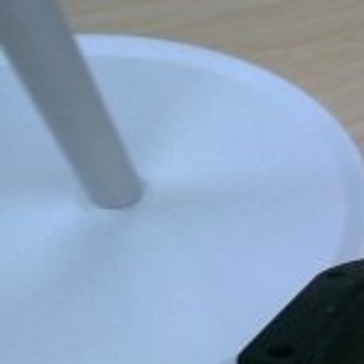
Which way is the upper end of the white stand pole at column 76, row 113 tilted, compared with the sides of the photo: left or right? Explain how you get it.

Ends: upper column 19, row 0; lower column 120, row 208
Result: Left.

